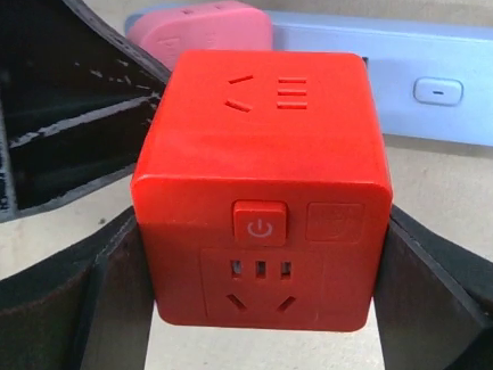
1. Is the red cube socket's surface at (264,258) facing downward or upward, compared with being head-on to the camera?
down
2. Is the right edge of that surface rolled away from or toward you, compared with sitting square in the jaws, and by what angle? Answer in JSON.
{"direction": "toward", "degrees": 2}
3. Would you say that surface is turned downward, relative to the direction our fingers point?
no
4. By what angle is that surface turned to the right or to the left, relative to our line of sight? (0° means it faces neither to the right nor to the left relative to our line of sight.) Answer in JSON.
{"direction": "left", "degrees": 4}
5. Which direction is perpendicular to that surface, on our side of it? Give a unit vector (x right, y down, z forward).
[-0.07, 0.64, -0.77]
